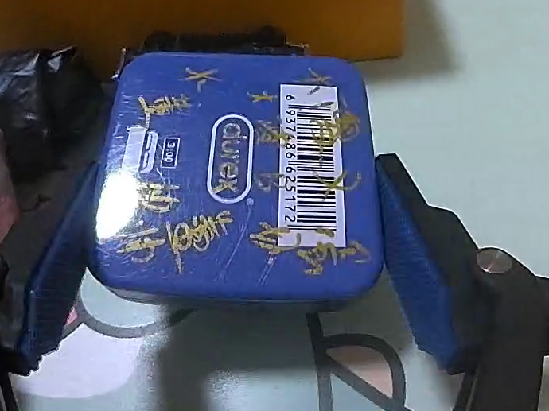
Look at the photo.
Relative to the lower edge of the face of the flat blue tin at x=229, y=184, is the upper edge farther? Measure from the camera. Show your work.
Normal (right, down, forward): [0.01, -0.36, -0.93]
Result: yes
